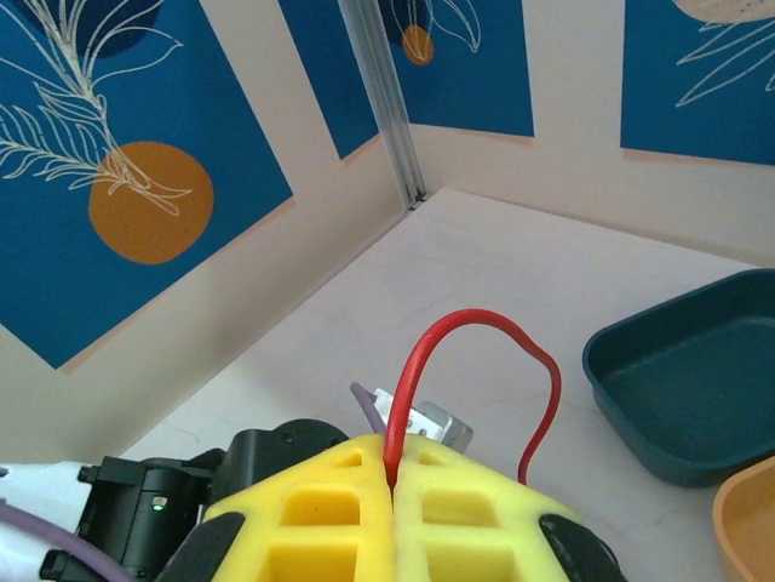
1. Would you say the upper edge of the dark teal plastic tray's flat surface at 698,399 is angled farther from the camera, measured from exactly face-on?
Yep
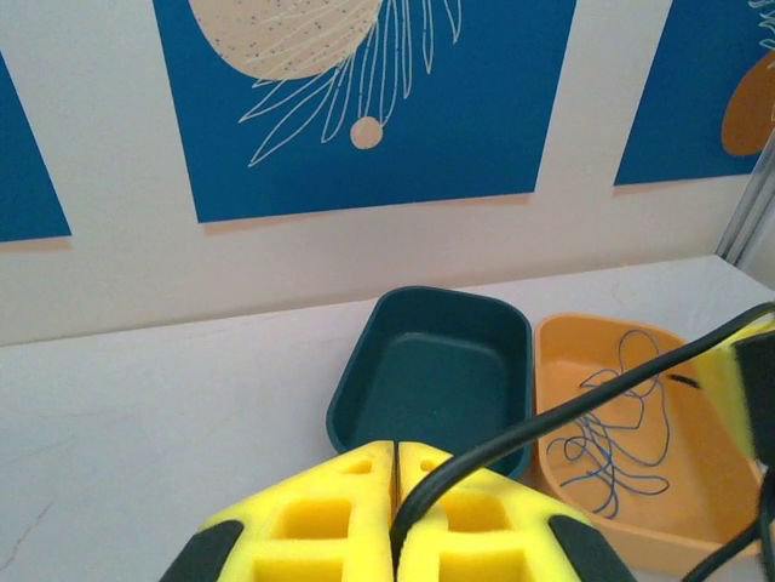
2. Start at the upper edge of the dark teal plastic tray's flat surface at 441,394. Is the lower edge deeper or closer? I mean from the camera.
Closer
